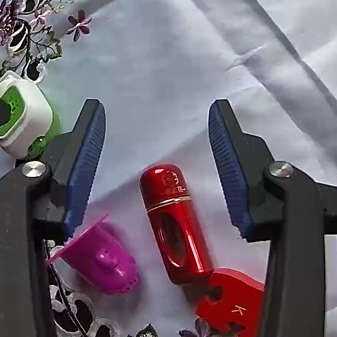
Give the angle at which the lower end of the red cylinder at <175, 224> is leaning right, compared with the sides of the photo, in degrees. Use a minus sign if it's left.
16
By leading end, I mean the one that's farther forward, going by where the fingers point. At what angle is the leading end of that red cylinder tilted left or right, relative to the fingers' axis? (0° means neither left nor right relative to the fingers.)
Left by 17 degrees
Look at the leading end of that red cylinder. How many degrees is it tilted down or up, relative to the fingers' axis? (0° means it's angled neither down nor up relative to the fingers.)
Up by 33 degrees
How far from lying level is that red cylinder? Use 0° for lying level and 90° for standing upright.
2 degrees
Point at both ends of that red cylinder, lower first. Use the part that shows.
<192, 282> and <158, 165>
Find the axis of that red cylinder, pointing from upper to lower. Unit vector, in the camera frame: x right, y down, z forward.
(0.26, 0.93, -0.25)
